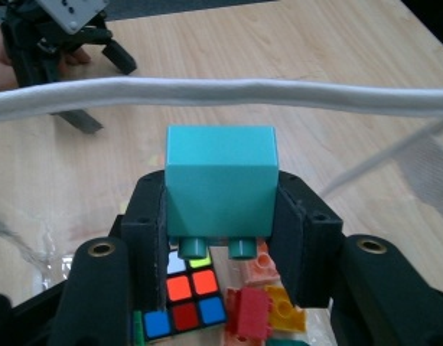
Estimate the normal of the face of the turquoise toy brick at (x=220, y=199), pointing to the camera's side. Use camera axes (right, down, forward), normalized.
(0.07, 0.21, -0.98)
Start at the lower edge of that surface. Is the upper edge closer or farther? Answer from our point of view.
closer
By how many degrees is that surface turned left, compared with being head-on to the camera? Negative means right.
-4
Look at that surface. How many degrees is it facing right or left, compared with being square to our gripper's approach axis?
2 degrees left
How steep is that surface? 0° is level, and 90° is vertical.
41 degrees
